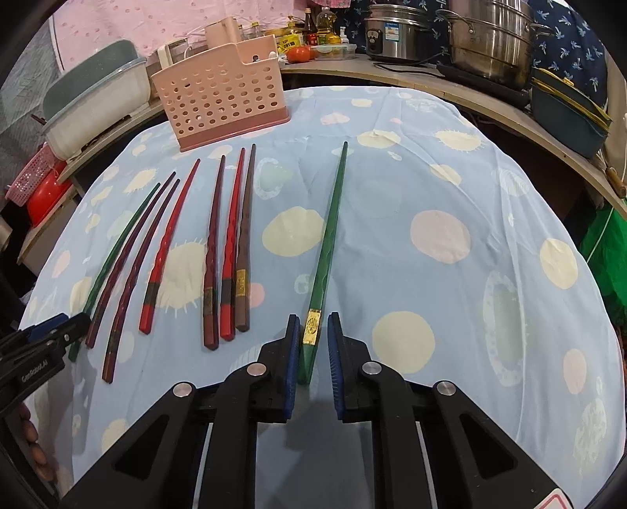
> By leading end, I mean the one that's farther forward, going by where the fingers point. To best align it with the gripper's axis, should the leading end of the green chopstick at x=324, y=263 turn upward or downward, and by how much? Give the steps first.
Ends: upper x=346, y=141; lower x=301, y=384
Axis, lower to upper (right, down, forward): [0.17, -0.77, 0.62]
Fingers: [0.00, -0.22, 0.98]
Result: turn it 38° downward
